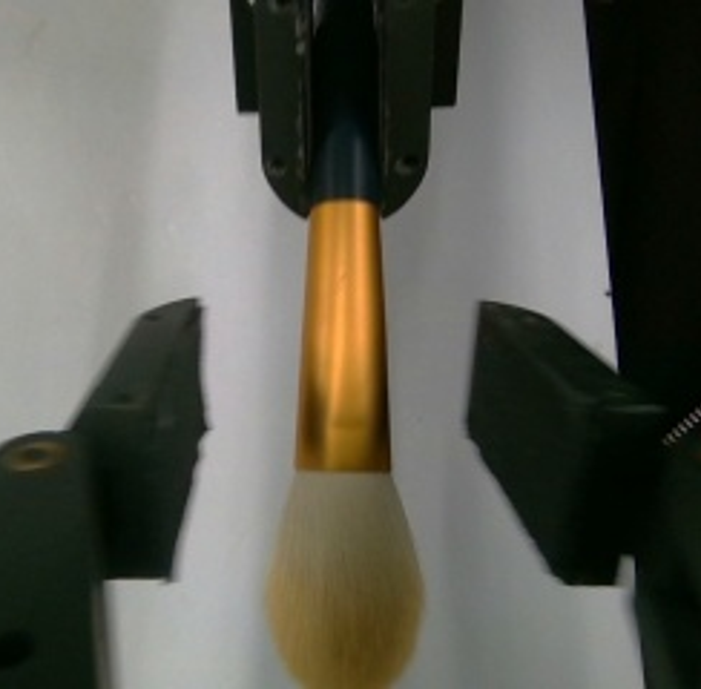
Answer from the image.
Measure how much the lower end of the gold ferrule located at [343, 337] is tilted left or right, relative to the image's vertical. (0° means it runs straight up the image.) 0 deg
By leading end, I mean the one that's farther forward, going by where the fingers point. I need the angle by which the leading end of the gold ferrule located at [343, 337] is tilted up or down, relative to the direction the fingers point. 60 deg up
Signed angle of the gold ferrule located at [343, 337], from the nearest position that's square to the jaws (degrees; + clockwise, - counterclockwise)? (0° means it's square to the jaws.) 1
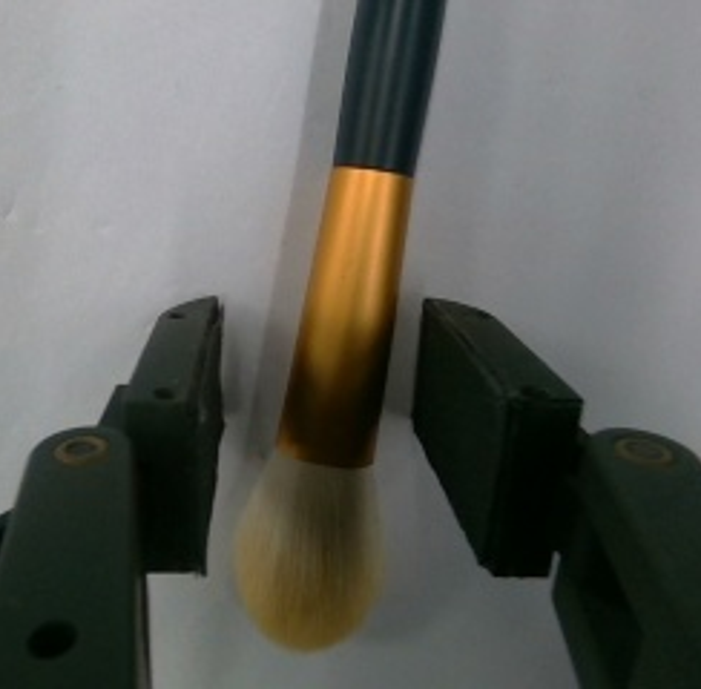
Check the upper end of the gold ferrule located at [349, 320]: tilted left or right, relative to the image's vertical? Right
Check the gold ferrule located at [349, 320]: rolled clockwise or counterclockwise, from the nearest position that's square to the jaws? Clockwise
